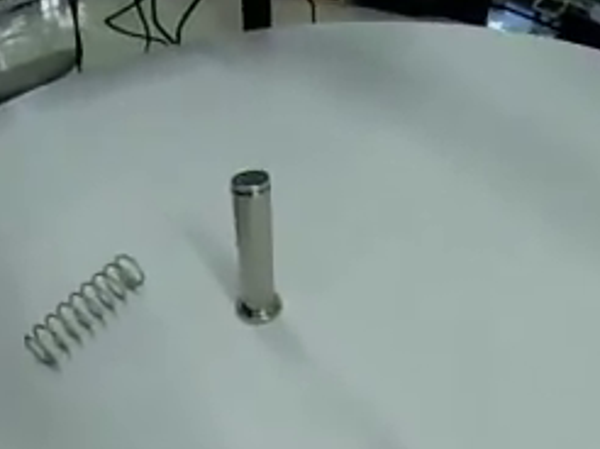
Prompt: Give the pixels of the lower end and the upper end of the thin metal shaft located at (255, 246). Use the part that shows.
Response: (258, 323) and (251, 171)

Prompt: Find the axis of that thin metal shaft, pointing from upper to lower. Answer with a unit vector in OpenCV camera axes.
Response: x=-0.03, y=0.80, z=0.60

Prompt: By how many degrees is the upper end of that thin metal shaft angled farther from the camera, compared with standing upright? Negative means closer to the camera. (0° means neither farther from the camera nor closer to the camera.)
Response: -3

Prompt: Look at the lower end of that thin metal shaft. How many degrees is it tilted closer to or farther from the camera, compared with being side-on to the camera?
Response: 40 deg farther.

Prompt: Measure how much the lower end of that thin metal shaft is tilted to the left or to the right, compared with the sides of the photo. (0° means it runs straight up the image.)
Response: 3 deg right.

